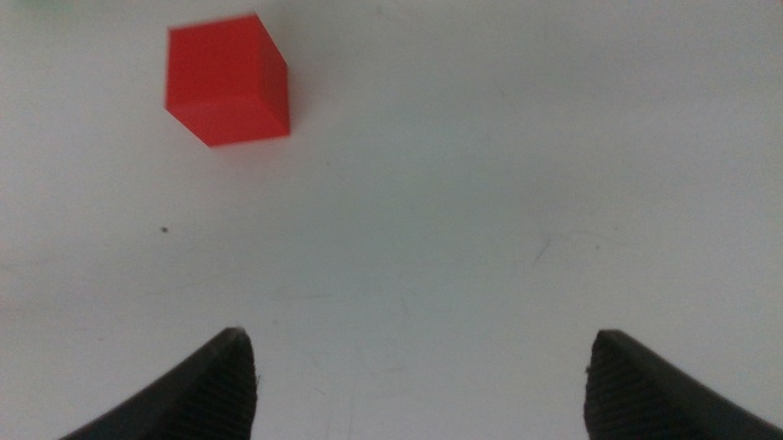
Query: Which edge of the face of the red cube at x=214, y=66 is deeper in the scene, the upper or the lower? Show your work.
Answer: Normal (right, down, forward): x=-0.12, y=-0.28, z=-0.95
Result: the upper edge
